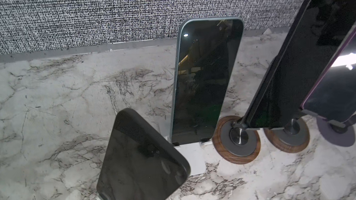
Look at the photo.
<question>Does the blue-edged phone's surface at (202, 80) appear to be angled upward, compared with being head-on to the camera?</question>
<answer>no</answer>
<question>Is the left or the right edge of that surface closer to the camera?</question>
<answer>the left edge</answer>
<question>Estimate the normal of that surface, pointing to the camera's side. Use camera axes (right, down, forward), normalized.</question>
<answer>[0.33, 0.42, -0.84]</answer>
